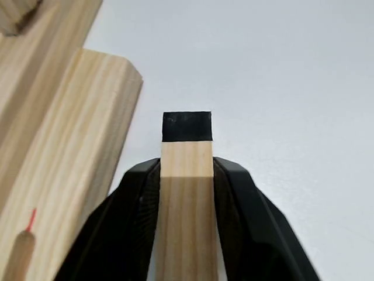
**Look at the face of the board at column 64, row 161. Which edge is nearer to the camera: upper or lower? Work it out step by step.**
Normal (right, down, forward): (-0.13, -0.35, -0.93)
Result: the lower edge

